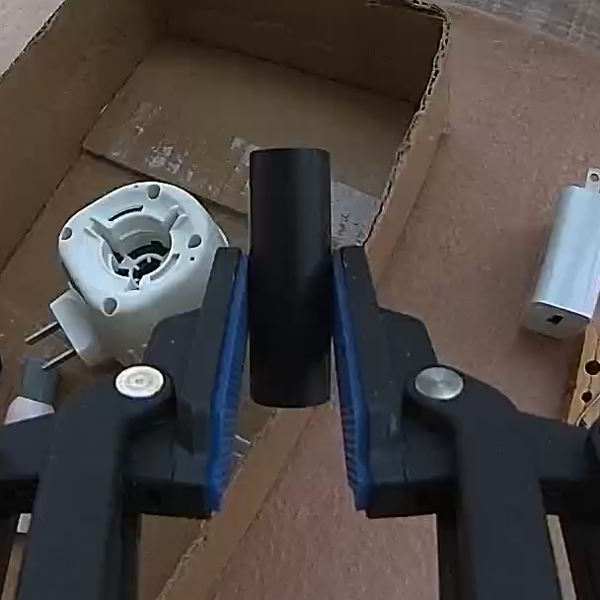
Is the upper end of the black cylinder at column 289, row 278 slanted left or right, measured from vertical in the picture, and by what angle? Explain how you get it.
Ends: upper column 289, row 148; lower column 289, row 408
Result: 0 deg.
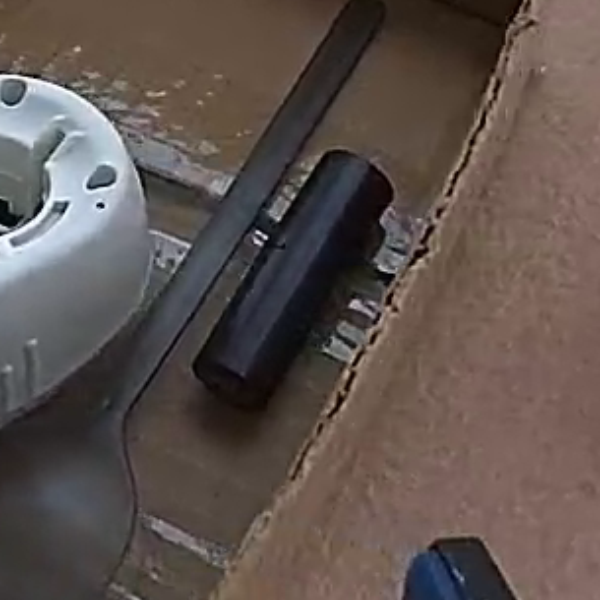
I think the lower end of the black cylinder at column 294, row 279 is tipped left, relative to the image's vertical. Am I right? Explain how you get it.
Ends: lower column 218, row 396; upper column 369, row 161
Result: Yep.
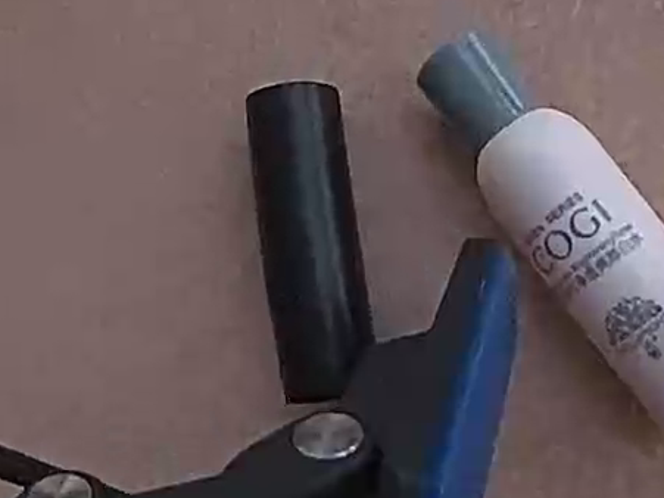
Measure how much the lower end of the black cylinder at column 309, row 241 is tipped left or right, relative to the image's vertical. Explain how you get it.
Ends: lower column 331, row 400; upper column 295, row 81
Result: Right by 7 deg.
